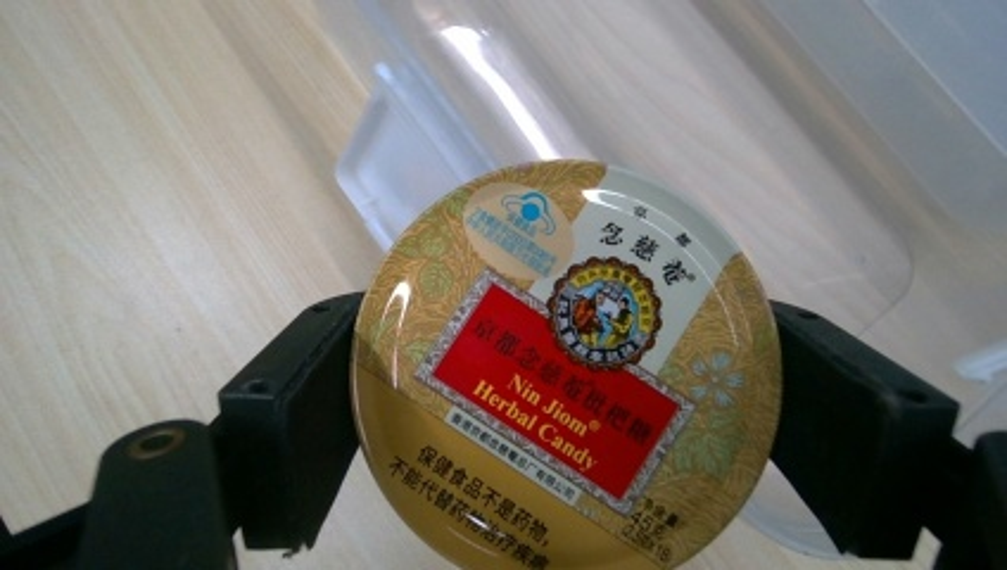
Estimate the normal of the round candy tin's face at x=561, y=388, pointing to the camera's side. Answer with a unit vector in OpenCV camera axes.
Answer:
x=-0.03, y=-0.03, z=-1.00
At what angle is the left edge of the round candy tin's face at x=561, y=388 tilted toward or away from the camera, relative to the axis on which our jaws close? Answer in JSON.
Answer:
{"direction": "away", "degrees": 2}
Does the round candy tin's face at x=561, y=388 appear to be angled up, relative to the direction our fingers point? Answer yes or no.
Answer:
yes
